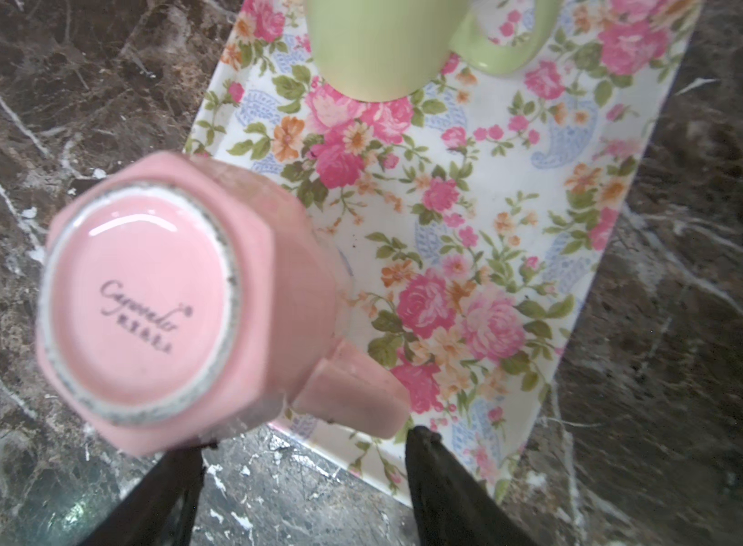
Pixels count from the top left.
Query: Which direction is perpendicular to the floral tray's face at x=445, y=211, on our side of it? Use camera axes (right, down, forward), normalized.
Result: (0.05, -0.07, -1.00)
